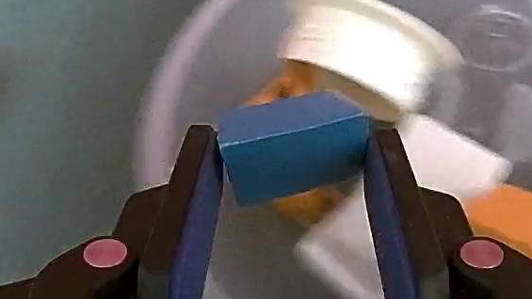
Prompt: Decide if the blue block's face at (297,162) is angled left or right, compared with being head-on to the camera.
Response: right

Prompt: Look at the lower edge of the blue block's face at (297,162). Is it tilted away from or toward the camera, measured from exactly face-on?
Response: away

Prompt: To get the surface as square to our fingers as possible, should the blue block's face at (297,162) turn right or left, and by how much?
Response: turn it 8 degrees left

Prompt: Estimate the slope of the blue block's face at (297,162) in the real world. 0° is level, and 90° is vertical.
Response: 79 degrees

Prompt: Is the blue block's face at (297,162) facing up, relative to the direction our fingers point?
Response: no

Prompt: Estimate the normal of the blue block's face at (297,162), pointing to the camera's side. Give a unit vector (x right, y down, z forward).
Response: (0.11, 0.64, -0.76)

